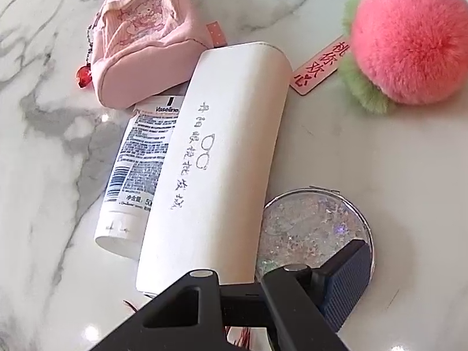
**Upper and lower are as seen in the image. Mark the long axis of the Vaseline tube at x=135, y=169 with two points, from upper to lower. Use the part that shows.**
x=165, y=87 and x=113, y=253

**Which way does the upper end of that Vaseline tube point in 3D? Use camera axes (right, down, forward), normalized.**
[0.12, -0.76, 0.64]

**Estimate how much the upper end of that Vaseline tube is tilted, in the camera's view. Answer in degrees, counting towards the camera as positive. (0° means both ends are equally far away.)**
-39

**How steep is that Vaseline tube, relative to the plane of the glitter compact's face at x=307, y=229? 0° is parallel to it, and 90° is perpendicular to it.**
14°

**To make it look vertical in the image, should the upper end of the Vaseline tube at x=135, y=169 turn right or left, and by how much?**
Turn it left by 17°

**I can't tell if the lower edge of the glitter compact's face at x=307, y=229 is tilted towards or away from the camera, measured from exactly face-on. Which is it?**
Towards

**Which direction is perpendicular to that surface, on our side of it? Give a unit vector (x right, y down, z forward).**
[-0.25, -0.44, -0.86]

